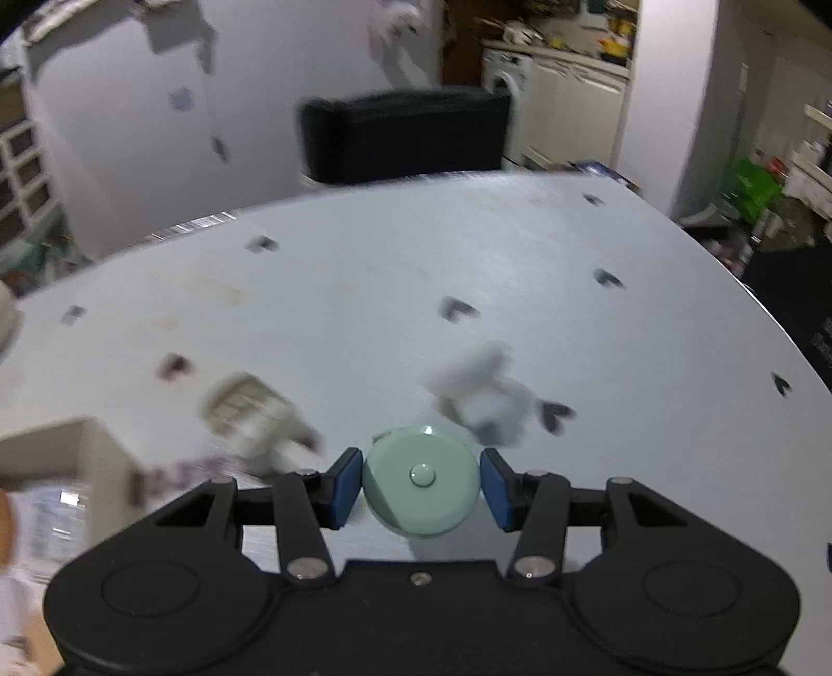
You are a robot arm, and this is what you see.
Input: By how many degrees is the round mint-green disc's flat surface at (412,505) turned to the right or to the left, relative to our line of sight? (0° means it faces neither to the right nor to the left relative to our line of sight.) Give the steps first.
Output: Normal (right, down, forward): [-0.05, -0.50, -0.87]
Result: to the left by 3°
